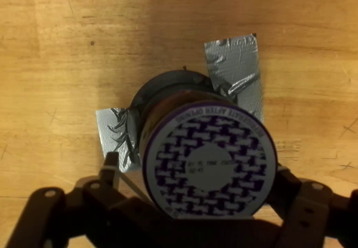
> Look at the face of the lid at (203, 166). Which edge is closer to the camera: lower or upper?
Upper
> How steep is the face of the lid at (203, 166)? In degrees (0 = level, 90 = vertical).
0°
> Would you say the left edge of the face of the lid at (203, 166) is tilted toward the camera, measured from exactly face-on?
Yep
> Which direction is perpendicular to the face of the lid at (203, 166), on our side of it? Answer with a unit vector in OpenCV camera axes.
x=0.11, y=0.18, z=-0.98
